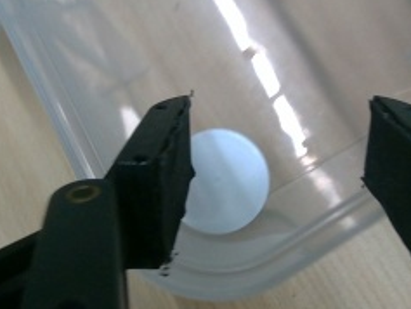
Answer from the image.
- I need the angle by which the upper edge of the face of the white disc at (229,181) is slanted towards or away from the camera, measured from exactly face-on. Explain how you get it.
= Normal (right, down, forward): [-0.02, 0.07, -1.00]
Result: 8 deg towards the camera
